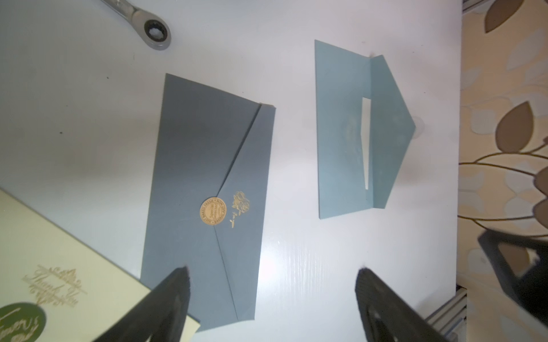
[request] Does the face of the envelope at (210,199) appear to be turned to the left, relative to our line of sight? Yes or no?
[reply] No
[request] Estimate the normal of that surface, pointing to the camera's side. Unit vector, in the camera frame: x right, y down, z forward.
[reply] [0.47, 0.03, -0.88]
